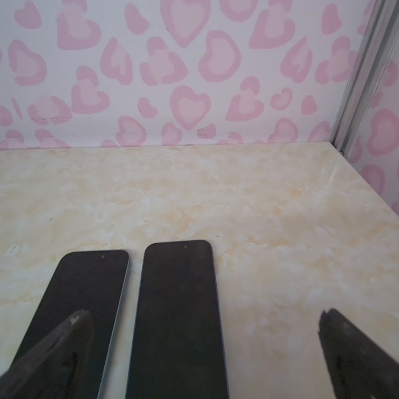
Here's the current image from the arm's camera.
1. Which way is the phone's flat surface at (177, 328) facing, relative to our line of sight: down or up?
up
